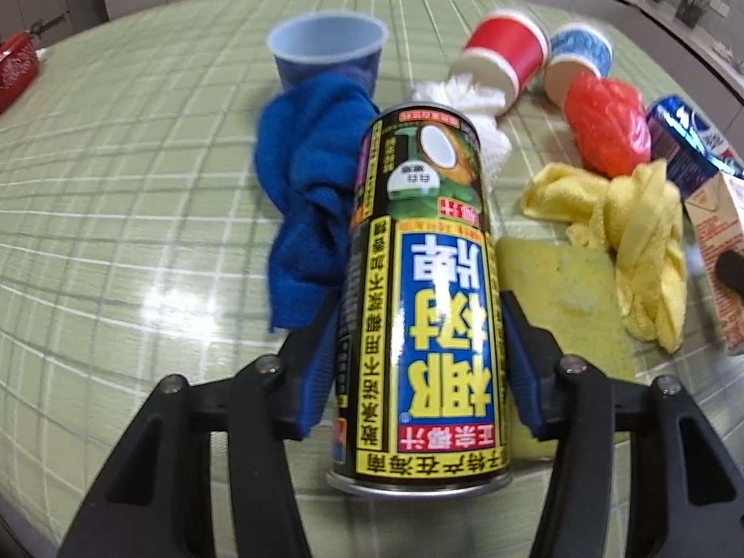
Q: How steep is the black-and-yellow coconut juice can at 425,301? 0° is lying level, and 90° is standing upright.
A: 6°
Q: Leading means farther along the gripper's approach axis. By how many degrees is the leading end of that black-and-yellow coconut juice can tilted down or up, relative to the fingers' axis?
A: up by 43°
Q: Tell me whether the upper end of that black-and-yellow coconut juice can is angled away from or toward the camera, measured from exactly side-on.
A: away
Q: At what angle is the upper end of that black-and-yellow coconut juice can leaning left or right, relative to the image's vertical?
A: left by 1°
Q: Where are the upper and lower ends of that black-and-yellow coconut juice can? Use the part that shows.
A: 420,103 and 428,496
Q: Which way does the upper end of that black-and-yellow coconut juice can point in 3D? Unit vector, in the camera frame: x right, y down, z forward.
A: [0.05, -0.94, 0.35]
